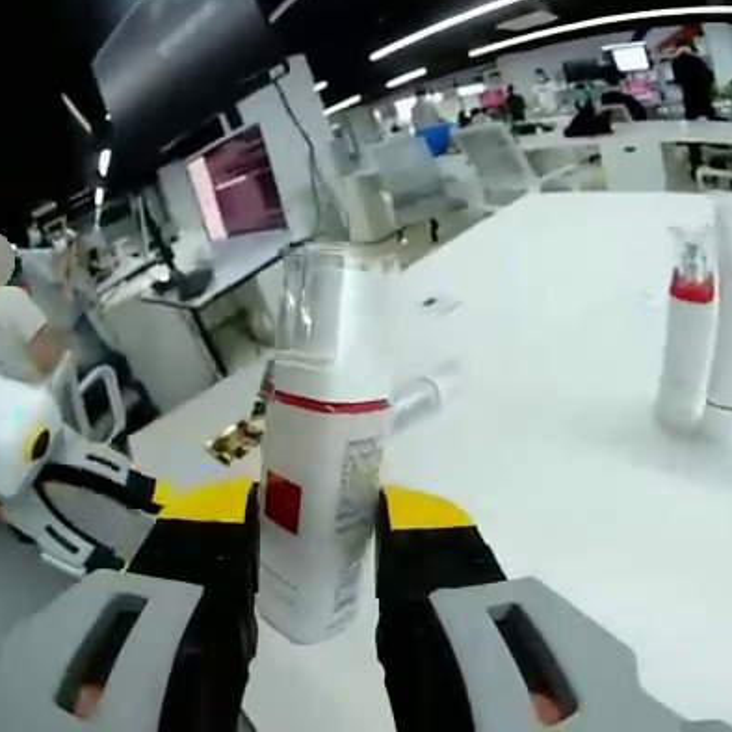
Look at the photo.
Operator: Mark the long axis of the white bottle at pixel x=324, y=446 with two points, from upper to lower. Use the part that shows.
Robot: x=342, y=246 and x=302, y=642
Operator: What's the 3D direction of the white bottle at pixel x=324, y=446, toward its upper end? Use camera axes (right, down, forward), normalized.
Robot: x=0.10, y=-0.97, z=-0.20
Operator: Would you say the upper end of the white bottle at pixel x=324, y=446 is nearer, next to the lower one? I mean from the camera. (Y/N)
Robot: Y
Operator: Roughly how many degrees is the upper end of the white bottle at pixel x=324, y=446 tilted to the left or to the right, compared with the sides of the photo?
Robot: 6 degrees to the right
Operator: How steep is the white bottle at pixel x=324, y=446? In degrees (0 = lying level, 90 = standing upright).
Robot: 61 degrees
